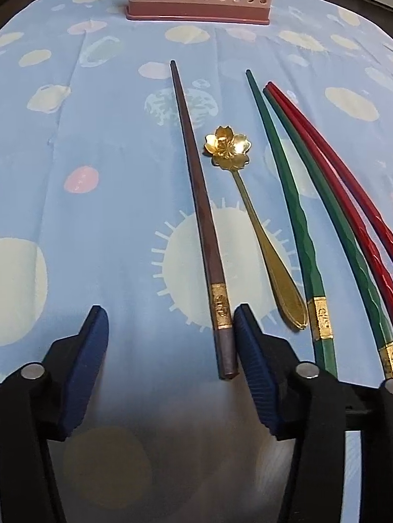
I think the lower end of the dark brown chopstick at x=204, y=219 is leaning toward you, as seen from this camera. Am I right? Yes
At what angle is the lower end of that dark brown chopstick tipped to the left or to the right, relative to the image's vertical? 11° right
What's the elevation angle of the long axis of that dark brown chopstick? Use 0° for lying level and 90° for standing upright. 0°
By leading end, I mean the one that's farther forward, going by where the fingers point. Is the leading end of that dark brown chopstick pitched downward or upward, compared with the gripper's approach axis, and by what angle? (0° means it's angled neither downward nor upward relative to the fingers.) 42° up
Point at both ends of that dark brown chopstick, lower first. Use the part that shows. x=230, y=379 and x=171, y=60
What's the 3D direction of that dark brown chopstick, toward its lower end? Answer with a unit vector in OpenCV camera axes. [0.13, 0.89, -0.44]
